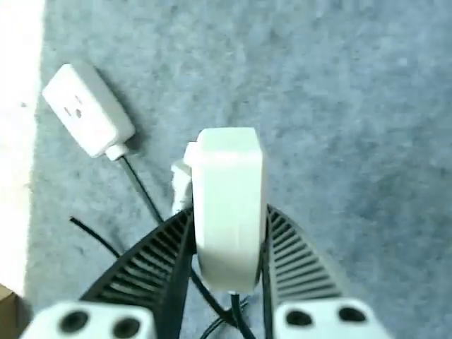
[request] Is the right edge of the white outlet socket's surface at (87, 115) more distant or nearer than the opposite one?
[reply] nearer
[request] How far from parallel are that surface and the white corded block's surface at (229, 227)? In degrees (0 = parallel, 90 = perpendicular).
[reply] 17°
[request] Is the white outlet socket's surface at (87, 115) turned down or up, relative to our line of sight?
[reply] down
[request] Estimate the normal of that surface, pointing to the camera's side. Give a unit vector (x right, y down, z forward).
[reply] (-0.36, 0.28, -0.89)
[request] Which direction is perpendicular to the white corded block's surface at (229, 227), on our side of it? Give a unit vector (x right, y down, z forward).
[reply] (-0.09, 0.38, -0.92)
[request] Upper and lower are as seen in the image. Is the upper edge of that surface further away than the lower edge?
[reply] no
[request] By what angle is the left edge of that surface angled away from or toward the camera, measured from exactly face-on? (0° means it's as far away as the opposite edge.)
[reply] away from the camera by 5°
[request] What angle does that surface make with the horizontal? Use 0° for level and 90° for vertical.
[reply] 18°
